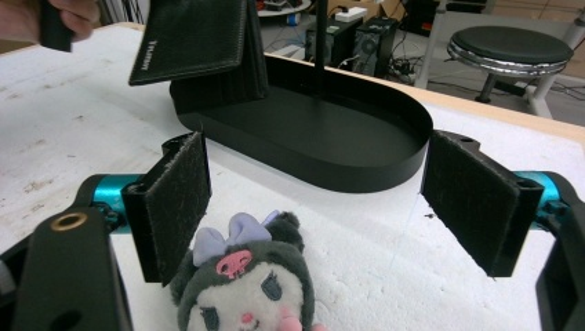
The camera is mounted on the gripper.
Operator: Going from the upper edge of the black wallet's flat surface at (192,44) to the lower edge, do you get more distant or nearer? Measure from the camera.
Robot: nearer
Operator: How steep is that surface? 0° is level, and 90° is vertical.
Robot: 31°
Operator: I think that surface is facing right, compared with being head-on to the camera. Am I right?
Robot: no
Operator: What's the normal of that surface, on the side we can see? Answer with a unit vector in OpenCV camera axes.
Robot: [-0.17, -0.32, -0.93]
